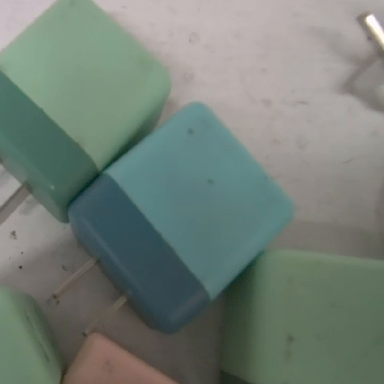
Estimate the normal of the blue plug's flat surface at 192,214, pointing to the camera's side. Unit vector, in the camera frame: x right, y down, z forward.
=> [0.32, -0.32, -0.89]
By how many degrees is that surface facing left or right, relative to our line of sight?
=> Right by 20°.
